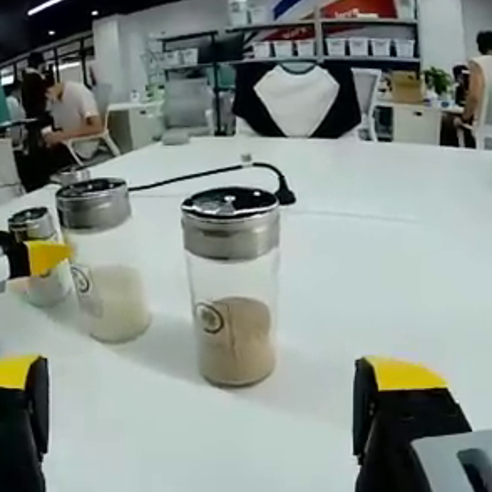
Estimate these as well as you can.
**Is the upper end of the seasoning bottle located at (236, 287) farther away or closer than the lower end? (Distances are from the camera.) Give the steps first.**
Ends: upper (231, 187); lower (238, 385)
Axis, lower to upper (right, down, forward): x=-0.03, y=-0.91, z=-0.41
Result: closer

